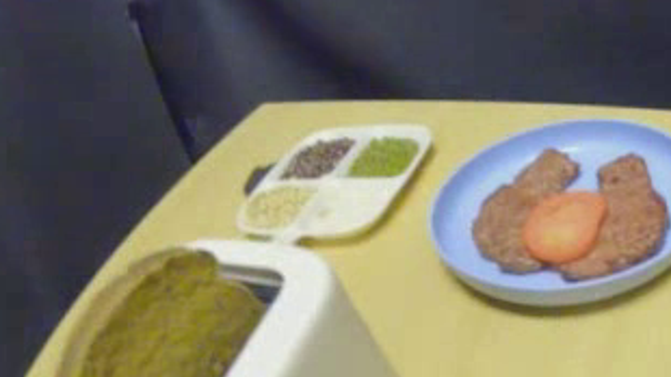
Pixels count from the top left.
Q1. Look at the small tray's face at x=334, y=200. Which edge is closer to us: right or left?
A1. the right edge

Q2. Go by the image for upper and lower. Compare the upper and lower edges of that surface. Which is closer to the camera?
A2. the lower edge

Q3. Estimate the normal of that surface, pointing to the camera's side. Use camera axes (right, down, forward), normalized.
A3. [-0.30, -0.78, -0.55]

